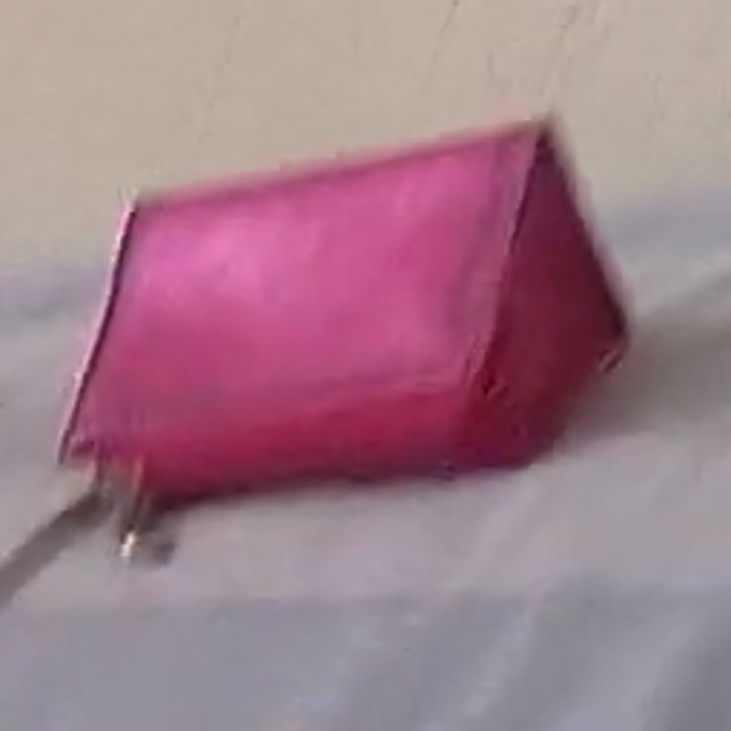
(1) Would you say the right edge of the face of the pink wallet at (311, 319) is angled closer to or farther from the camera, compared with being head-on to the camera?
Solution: Closer
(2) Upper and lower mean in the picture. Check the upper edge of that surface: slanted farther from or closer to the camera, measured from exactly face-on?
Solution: Farther
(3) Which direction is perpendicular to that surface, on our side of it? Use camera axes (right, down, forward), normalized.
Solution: [-0.49, -0.52, -0.70]
